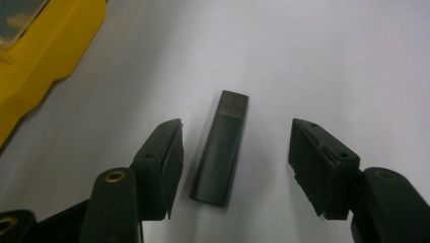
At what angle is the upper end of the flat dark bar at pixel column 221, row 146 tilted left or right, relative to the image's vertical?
14° right
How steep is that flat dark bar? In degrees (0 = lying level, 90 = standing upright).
1°
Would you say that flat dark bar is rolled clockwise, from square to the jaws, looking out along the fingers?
Yes
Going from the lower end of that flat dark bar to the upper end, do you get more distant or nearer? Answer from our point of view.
More distant
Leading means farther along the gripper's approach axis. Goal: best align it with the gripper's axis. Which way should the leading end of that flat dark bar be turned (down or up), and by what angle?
Turn it 51° down
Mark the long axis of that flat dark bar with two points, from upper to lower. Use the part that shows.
column 234, row 92 and column 207, row 203
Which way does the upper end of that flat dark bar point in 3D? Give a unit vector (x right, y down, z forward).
x=0.24, y=-0.90, z=0.36
